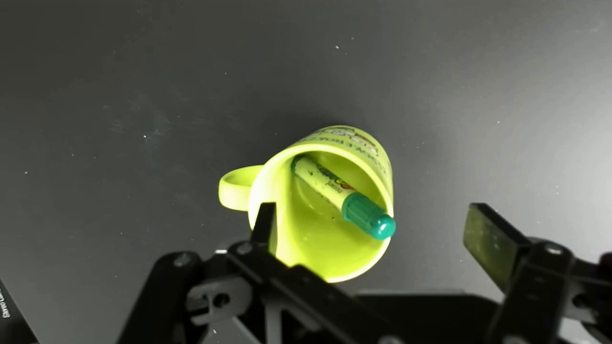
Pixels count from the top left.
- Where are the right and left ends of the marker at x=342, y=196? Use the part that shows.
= x=391, y=235 and x=295, y=159
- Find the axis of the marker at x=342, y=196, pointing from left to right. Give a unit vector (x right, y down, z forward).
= (0.40, 0.33, -0.85)
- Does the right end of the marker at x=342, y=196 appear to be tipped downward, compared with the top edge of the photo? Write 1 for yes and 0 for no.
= 1
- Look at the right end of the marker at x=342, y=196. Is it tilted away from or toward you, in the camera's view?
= Toward me.
